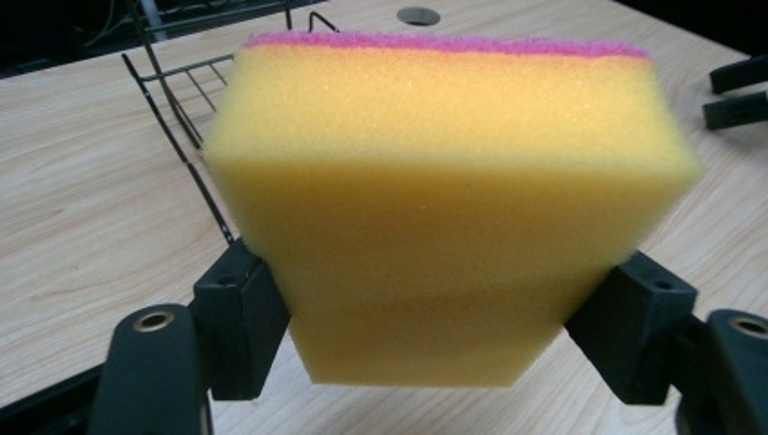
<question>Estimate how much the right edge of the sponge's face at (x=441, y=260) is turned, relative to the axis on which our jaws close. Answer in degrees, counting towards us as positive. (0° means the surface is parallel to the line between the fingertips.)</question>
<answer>2</answer>
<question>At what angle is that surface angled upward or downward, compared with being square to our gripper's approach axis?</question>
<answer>down by 35 deg</answer>
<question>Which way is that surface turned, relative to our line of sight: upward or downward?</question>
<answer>down</answer>
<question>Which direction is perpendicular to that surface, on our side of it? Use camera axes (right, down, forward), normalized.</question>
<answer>x=-0.03, y=0.79, z=-0.61</answer>
